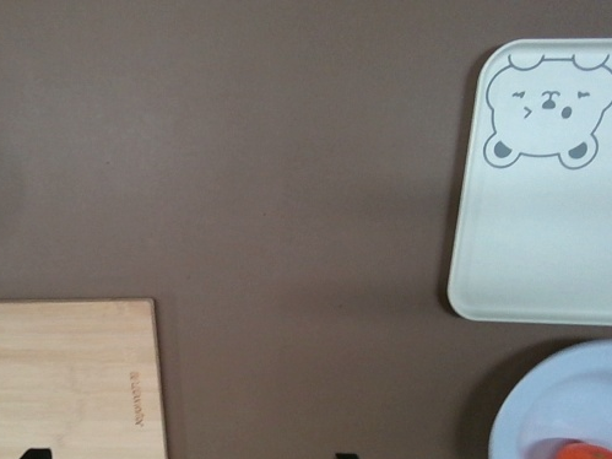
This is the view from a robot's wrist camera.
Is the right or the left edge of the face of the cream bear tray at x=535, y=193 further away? The right edge
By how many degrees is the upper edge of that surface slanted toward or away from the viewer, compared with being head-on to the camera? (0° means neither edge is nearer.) 5° toward the viewer
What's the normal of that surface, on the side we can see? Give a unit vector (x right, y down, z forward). x=0.08, y=0.13, z=-0.99
